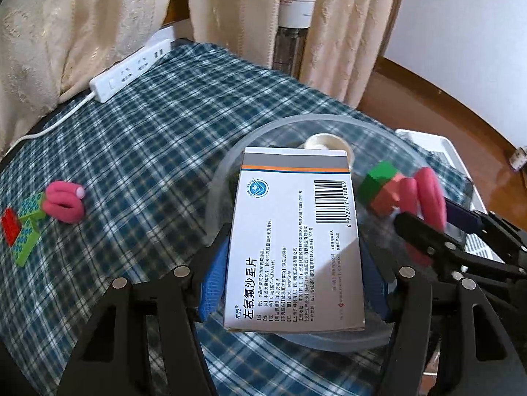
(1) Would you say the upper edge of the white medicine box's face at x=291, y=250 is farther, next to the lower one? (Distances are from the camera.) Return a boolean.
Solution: True
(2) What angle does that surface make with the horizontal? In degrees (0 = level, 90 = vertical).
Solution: 4°.
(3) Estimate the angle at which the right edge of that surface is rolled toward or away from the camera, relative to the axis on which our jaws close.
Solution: 3° away.
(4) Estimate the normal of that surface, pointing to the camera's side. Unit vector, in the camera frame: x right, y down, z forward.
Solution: [-0.05, -0.48, -0.88]
